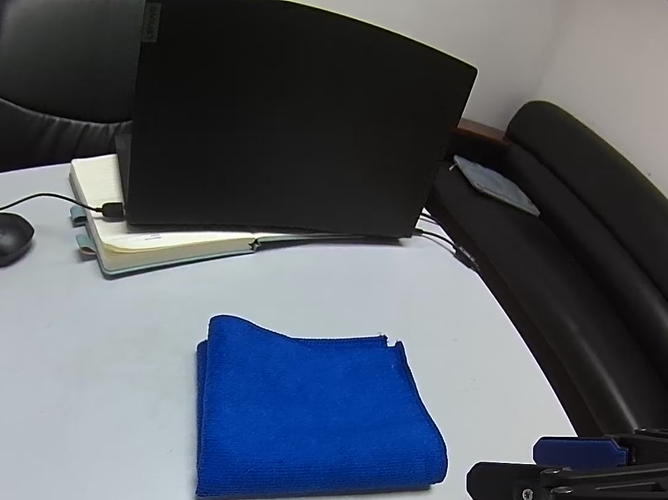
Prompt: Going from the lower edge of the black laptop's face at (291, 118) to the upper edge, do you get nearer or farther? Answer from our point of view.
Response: Nearer.

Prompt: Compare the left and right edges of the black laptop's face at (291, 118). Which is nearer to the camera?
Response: The left edge.

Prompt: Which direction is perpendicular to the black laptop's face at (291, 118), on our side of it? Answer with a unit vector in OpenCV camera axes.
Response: x=0.40, y=0.59, z=-0.71

